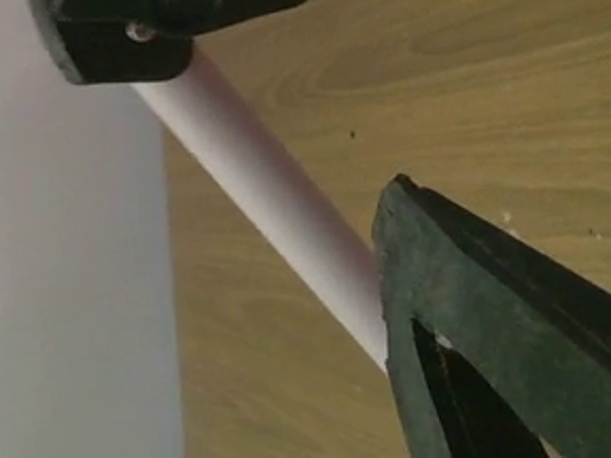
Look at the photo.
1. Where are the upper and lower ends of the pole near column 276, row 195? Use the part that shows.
column 165, row 61 and column 403, row 349
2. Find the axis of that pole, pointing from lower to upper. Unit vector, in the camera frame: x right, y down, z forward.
(-0.56, -0.69, -0.45)
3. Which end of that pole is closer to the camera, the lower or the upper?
Upper
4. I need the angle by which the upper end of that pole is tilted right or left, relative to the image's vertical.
40 deg left
